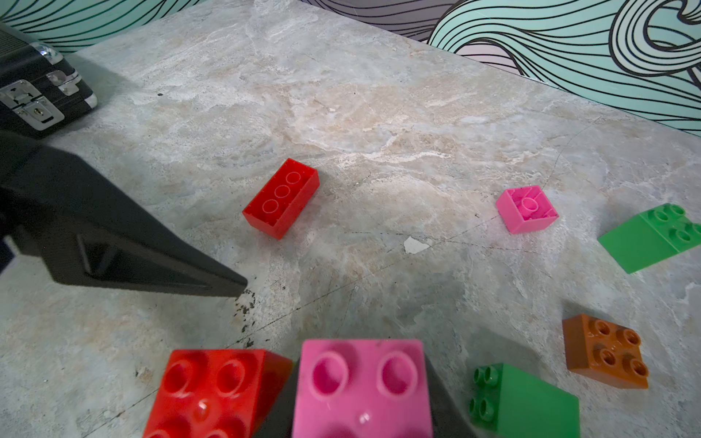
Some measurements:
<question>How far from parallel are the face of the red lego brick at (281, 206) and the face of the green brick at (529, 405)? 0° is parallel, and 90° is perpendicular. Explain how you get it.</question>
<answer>Normal (right, down, forward): (0.11, -0.49, -0.86)
Other normal: (0.01, -0.50, -0.86)
Result: 6°</answer>
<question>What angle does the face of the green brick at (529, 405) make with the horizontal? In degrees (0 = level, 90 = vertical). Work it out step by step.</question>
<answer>Normal (right, down, forward): (0.01, -0.50, -0.86)
Up: (0.02, -0.54, -0.84)
Result: 3°</answer>
